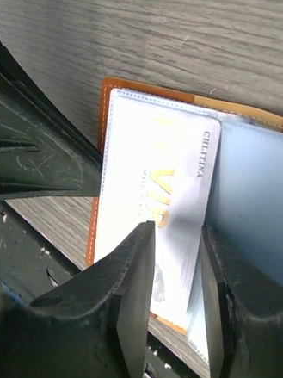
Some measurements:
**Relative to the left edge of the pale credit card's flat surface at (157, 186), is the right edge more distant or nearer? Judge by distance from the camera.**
Nearer

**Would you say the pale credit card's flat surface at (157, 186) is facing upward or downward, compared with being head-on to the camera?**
Down

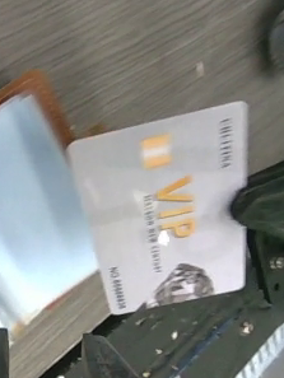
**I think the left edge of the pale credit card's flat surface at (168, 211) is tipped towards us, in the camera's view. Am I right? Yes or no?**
Yes

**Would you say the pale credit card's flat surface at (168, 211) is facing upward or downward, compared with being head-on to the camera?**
Down

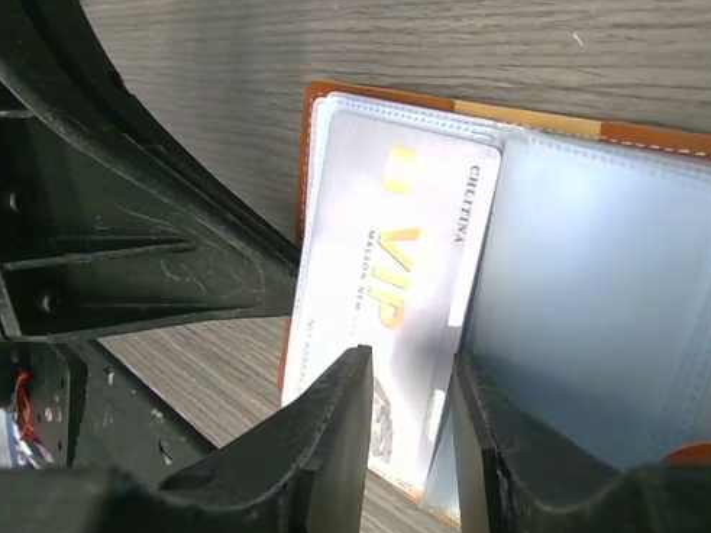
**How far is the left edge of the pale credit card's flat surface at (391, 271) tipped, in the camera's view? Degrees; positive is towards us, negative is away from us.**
-43

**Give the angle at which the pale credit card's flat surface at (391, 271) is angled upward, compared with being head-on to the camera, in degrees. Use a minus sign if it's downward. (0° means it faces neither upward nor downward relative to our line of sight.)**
-2

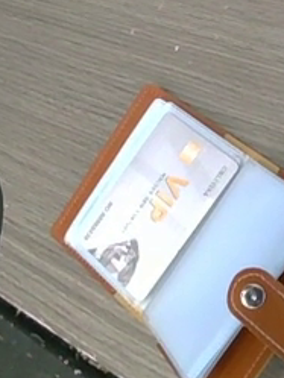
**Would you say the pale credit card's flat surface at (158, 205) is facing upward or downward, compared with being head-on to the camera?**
Up

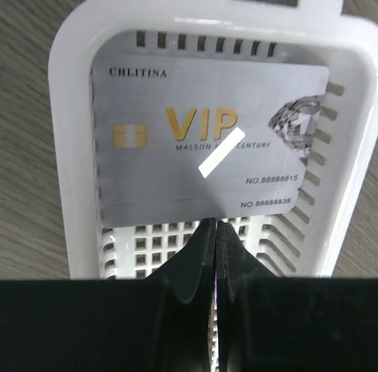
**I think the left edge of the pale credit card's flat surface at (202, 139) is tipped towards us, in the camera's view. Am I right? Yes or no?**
Yes

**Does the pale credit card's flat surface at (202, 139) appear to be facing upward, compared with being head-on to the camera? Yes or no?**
No

